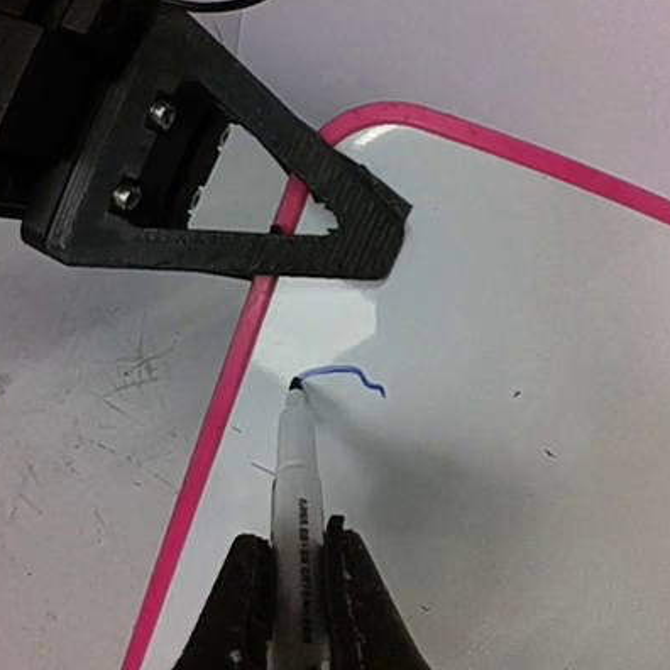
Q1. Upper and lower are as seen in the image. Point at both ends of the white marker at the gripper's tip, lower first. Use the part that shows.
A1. <298, 669> and <295, 378>

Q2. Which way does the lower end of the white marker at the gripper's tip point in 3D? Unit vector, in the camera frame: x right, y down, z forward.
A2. x=0.07, y=0.43, z=-0.90

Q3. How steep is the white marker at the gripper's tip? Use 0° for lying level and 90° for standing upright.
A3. 19 degrees

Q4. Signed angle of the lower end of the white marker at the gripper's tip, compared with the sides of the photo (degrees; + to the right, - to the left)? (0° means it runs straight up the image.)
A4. 1

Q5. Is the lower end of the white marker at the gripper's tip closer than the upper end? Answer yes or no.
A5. Yes

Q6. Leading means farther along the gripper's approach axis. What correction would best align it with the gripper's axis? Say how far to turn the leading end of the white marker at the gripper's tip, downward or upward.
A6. Turn it 8 degrees up

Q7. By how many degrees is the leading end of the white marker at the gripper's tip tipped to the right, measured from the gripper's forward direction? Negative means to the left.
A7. 0

